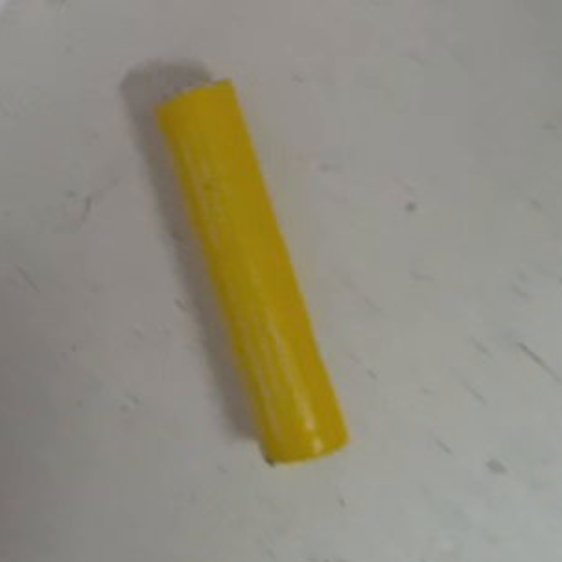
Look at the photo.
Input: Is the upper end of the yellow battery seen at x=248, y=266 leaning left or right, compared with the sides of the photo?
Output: left
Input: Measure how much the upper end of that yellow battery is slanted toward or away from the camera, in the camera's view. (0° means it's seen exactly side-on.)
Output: toward by 7 degrees
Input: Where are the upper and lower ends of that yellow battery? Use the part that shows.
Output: x=190, y=89 and x=310, y=458
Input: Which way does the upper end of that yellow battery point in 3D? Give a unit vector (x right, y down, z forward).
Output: (-0.28, -0.95, -0.13)
